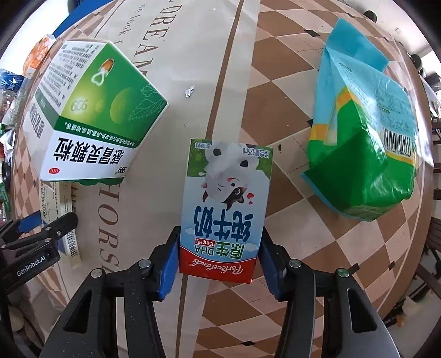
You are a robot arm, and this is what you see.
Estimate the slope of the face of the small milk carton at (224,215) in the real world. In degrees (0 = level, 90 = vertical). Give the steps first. Normal (right, down, forward): x=-0.07, y=0.03, z=-1.00
Up: x=-0.09, y=0.03, z=-1.00
Result: 1°
